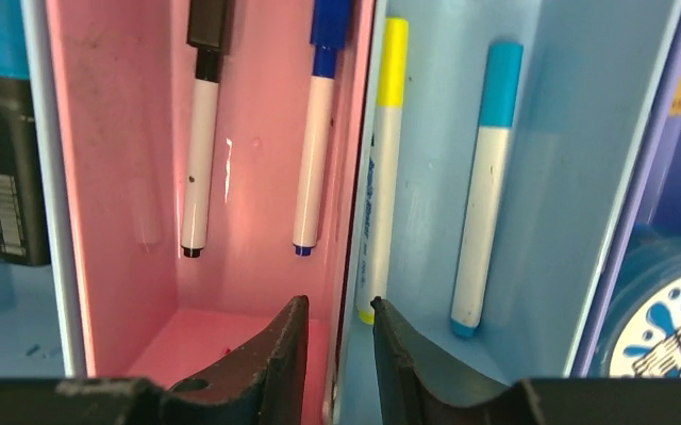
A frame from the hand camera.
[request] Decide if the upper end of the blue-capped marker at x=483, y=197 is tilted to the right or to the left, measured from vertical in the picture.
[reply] to the right
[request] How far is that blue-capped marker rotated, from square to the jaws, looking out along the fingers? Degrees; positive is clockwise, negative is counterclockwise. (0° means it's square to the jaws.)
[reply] 4
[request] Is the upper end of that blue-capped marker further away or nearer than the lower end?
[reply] nearer
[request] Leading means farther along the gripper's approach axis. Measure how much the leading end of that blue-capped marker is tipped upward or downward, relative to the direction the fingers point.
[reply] upward by 57°
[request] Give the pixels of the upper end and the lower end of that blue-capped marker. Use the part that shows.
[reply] x=506, y=42 and x=462, y=337
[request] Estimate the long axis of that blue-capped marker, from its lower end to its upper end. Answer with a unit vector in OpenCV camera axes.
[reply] (0.05, -0.98, -0.19)
